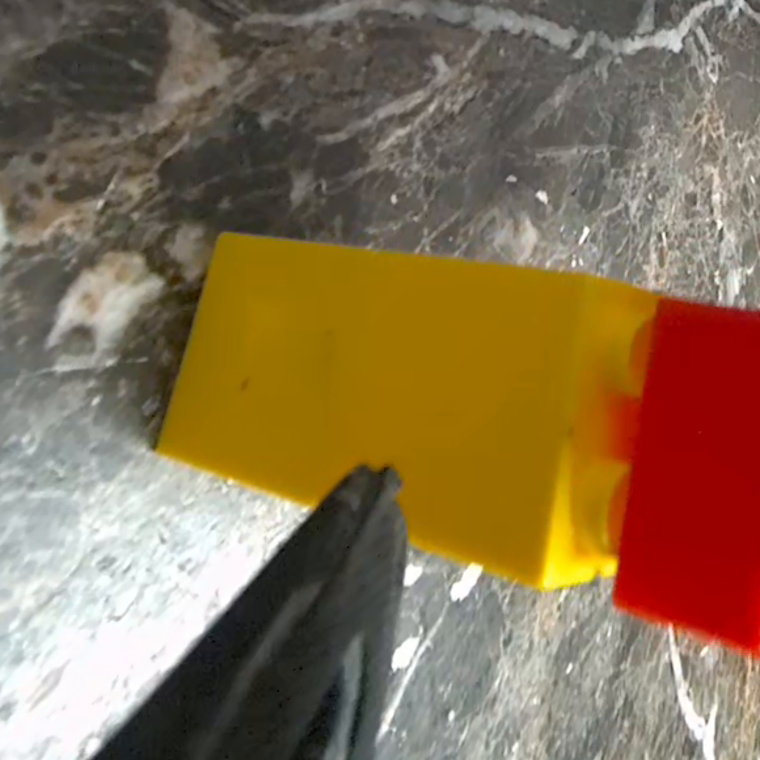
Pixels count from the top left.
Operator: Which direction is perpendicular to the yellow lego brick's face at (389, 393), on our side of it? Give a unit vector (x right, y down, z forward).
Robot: (-0.73, -0.06, -0.68)
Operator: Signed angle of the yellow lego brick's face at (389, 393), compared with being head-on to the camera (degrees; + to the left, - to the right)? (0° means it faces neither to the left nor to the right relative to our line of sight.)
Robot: 47
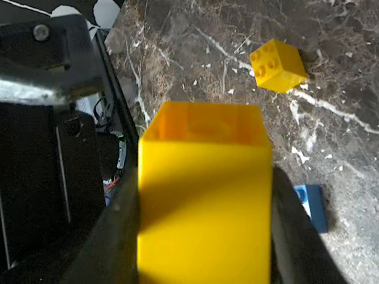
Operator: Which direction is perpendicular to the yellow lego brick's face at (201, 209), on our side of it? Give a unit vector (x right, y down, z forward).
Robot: (-0.10, 0.39, -0.92)
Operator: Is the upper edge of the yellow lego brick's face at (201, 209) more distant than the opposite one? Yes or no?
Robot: no
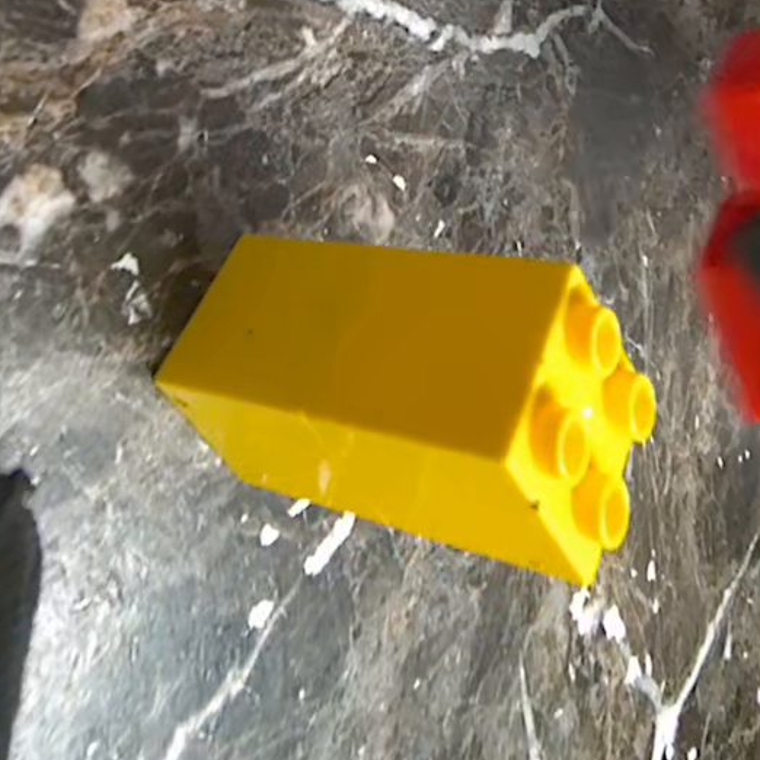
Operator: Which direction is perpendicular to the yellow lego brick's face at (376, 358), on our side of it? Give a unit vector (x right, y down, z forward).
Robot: (-0.48, -0.49, -0.72)
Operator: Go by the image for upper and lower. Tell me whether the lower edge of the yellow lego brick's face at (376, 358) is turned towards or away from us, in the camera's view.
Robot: towards us
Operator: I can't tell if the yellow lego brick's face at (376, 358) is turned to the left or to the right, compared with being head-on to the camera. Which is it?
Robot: to the left
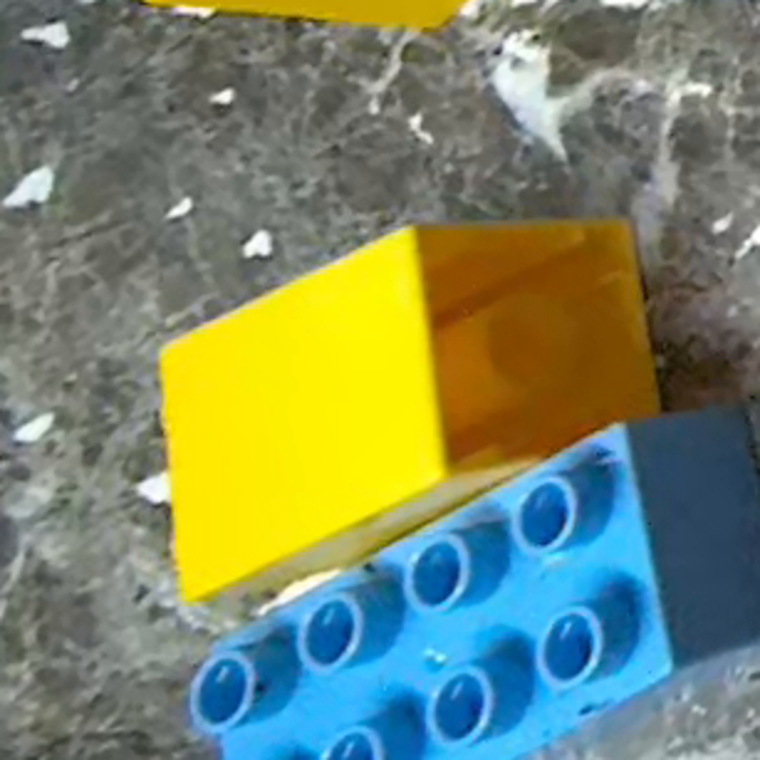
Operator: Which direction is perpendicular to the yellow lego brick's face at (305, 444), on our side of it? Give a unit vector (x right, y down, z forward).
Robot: (-0.77, 0.02, -0.64)
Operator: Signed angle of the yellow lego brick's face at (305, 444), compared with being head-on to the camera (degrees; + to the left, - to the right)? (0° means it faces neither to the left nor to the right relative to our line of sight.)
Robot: 51
